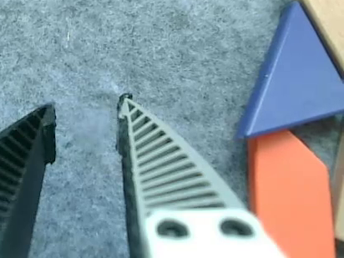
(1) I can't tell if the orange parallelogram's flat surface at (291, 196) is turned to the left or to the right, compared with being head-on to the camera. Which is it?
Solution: Right.
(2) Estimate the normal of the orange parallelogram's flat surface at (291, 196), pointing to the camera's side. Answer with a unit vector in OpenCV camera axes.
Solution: x=0.12, y=-0.23, z=-0.97
